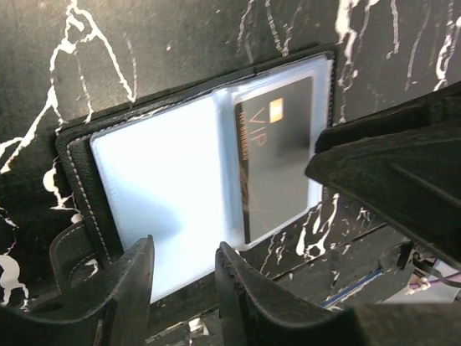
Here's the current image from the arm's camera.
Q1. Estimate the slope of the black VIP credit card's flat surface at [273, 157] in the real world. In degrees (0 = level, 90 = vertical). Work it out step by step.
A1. Normal (right, down, forward): [0.62, 0.32, -0.72]
Up: [0.62, 0.33, -0.71]
Result: 1 degree

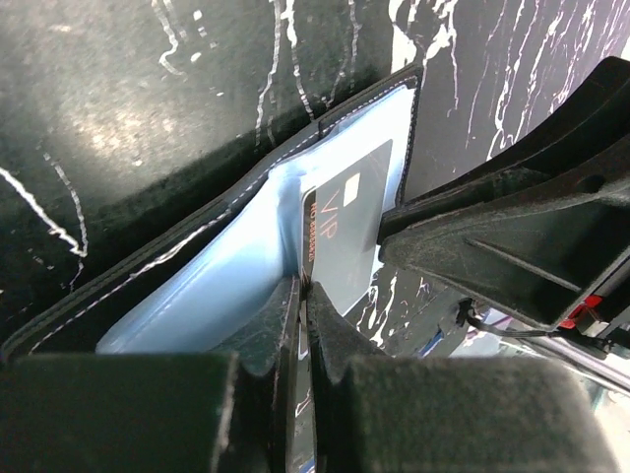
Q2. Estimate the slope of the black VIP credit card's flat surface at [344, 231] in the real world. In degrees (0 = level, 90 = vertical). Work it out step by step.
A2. Normal (right, down, forward): [0.77, 0.40, -0.50]
Up: [0.72, 0.39, -0.57]
Result: 5 degrees

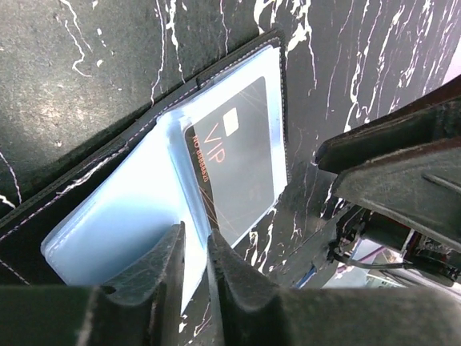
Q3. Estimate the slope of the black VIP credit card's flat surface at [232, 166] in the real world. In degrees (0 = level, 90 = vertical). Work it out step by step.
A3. Normal (right, down, forward): [0.78, 0.29, -0.55]
Up: [0.76, 0.33, -0.56]
Result: 2 degrees

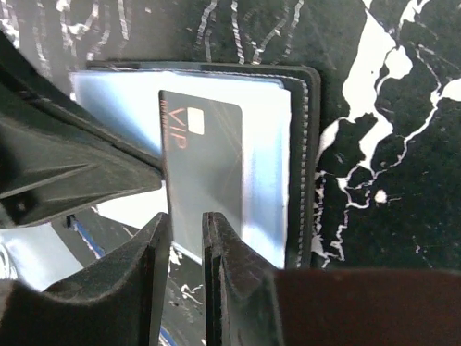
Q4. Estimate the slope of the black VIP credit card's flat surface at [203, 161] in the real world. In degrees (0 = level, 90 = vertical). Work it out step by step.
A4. Normal (right, down, forward): [-0.66, 0.32, -0.68]
Up: [-0.67, 0.32, -0.67]
Result: 1 degree

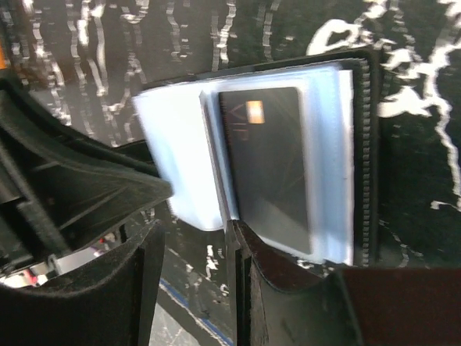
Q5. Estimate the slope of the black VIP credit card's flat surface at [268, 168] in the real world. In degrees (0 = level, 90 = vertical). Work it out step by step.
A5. Normal (right, down, forward): [-0.70, 0.37, -0.61]
Up: [-0.65, 0.37, -0.67]
Result: 4 degrees

